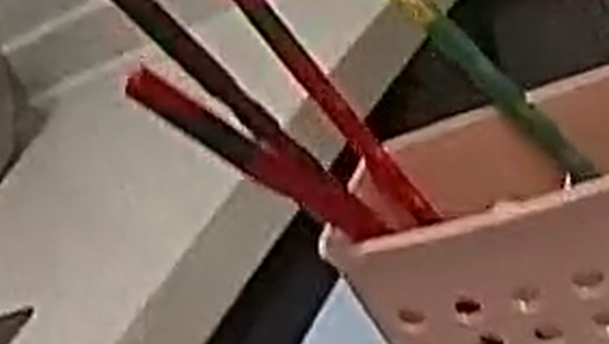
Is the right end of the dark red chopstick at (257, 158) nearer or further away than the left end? Further away.
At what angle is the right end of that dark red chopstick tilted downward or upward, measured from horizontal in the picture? 31° downward.
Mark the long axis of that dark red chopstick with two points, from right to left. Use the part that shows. (389, 237) and (126, 78)
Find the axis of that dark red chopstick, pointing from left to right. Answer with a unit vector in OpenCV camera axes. x=0.73, y=0.44, z=0.52
